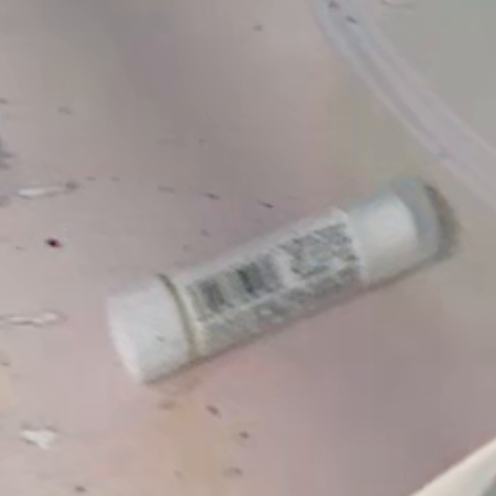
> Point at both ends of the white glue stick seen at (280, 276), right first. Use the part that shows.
(440, 210) and (114, 346)
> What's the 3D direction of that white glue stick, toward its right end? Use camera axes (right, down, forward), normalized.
[0.89, -0.34, 0.30]
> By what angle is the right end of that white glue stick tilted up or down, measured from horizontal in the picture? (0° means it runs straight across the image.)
23° up
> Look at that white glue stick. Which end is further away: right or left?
The right end
